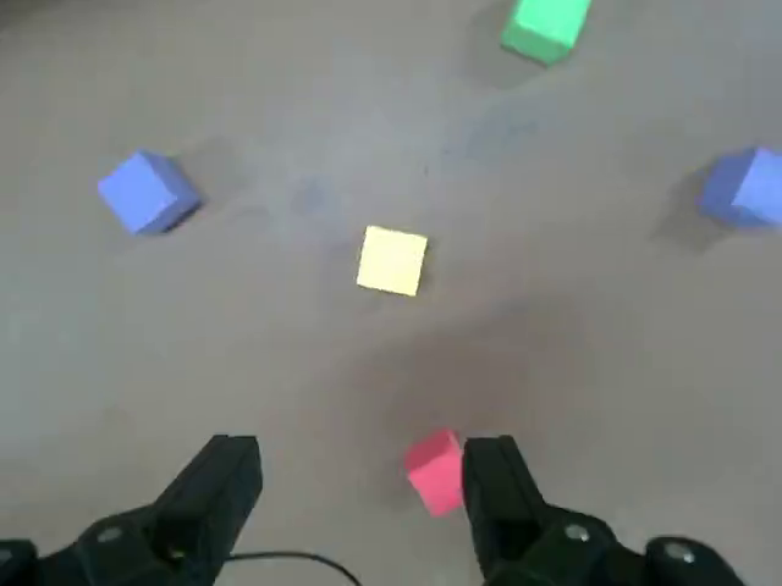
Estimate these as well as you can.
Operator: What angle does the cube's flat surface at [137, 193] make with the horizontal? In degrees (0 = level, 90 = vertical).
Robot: 0 degrees
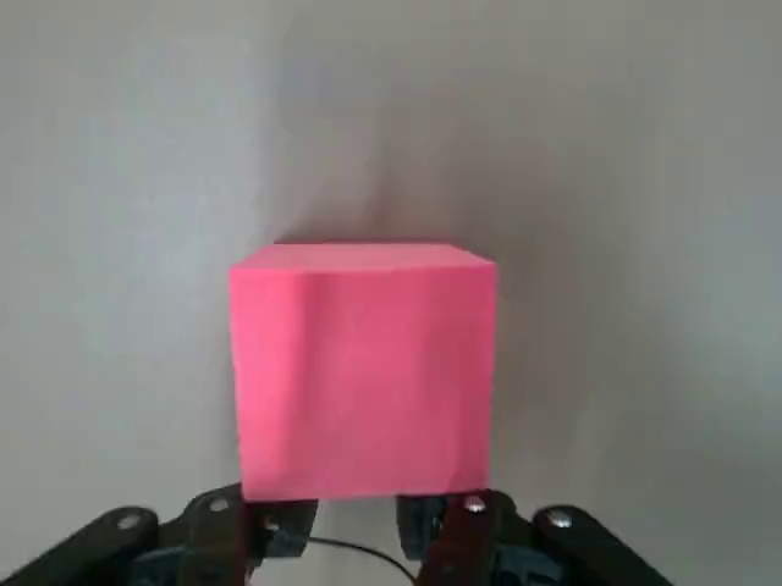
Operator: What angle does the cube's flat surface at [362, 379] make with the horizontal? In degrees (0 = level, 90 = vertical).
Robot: 2 degrees
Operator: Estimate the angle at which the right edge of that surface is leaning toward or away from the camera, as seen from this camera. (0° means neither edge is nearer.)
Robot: away by 2 degrees
